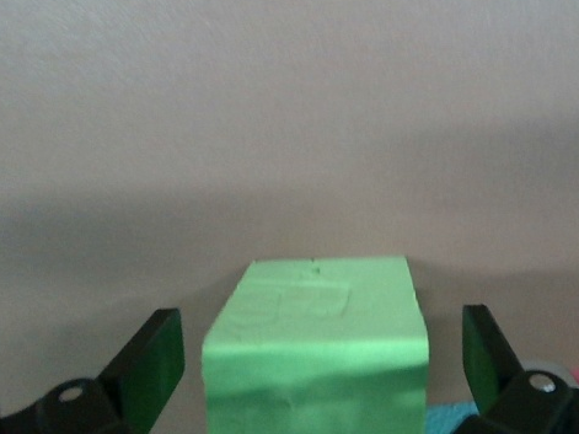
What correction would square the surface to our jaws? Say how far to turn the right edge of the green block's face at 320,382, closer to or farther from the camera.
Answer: turn it 1° closer to the camera
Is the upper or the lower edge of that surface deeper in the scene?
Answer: the lower edge
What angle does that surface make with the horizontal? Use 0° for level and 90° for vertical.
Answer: 2°
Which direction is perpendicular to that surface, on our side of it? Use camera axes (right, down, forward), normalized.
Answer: x=-0.11, y=0.25, z=-0.96
